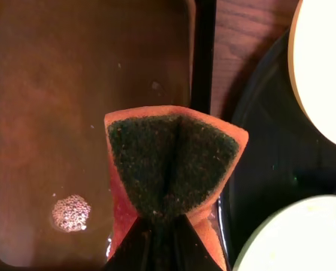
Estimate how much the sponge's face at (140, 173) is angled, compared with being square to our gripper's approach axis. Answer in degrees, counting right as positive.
2
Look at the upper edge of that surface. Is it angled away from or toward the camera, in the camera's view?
toward
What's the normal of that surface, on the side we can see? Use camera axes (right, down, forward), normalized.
(0.07, 0.09, -0.99)
